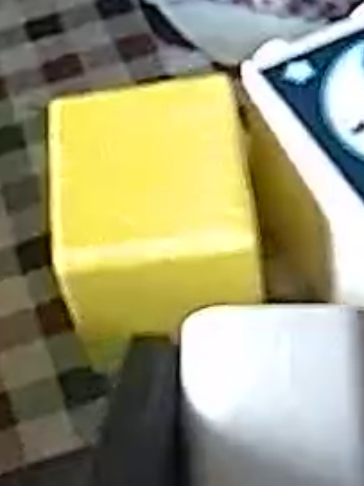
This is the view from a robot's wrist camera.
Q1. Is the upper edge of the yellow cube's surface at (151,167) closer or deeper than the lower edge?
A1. Deeper

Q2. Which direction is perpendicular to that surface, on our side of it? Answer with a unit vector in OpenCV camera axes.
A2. x=-0.14, y=-0.56, z=-0.82

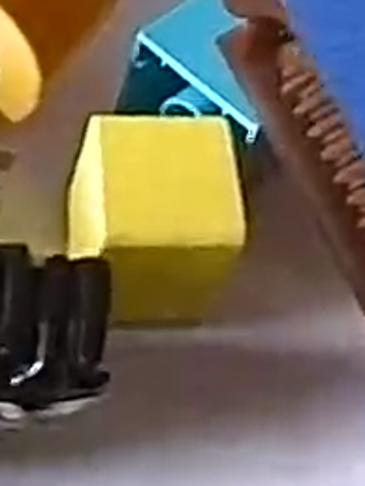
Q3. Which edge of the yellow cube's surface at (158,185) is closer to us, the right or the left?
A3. Left

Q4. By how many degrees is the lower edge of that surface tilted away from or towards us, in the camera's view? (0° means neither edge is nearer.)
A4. Towards by 30°

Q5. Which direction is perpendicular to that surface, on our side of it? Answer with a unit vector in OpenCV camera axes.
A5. x=0.28, y=-0.44, z=-0.85

